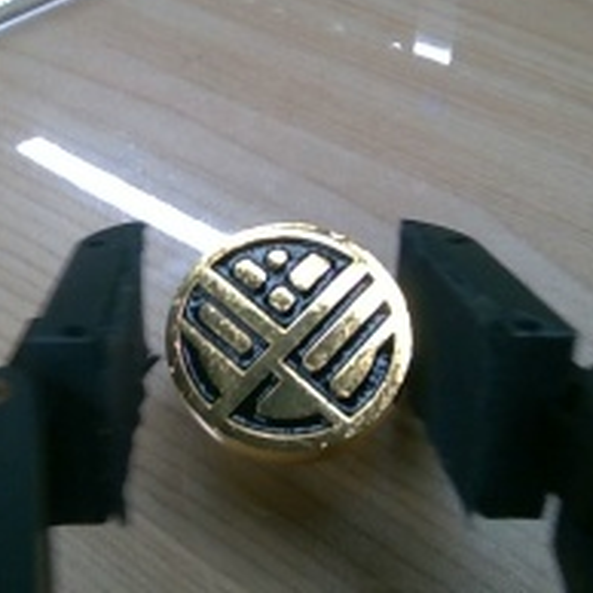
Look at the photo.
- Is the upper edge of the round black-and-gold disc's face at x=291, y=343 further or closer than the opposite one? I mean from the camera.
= further
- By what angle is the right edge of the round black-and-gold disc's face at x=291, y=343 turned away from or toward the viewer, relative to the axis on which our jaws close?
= toward by 11 deg
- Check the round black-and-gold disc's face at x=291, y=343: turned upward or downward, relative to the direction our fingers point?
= up
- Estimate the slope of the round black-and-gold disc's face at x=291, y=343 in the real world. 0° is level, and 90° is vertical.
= 13 deg
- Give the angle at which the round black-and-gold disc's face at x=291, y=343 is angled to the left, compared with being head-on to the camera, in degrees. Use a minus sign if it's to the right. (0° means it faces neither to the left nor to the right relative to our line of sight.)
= 4
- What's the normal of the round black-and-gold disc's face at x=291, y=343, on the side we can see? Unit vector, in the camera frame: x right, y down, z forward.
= x=-0.06, y=-0.23, z=-0.97
